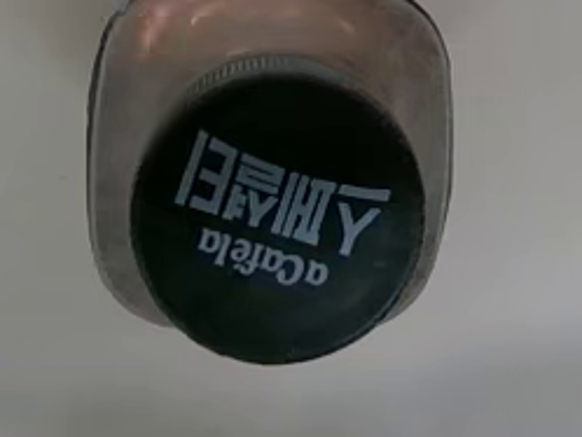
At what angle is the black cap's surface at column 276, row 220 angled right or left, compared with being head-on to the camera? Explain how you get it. Normal (right, down, forward): [0.03, 0.32, -0.95]
Result: 1° right
